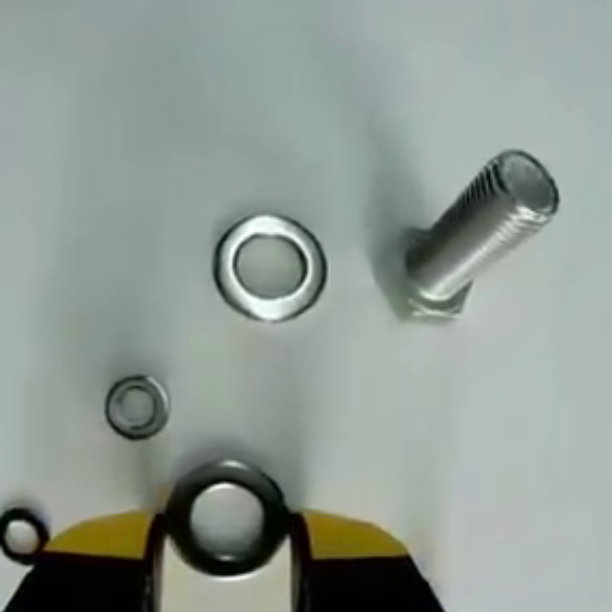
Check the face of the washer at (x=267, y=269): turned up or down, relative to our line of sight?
up
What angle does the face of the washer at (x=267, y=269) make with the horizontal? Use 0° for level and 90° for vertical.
0 deg
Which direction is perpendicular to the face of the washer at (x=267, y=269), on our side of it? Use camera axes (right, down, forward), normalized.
(0.19, -0.29, -0.94)
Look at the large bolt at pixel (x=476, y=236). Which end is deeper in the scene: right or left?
the left end
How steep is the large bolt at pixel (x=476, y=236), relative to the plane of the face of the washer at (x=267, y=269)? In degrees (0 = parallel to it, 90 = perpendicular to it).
86 deg
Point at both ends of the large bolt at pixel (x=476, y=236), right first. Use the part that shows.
(x=543, y=167) and (x=404, y=302)
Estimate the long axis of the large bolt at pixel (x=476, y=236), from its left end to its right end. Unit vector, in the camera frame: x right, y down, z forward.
(0.21, -0.34, -0.91)
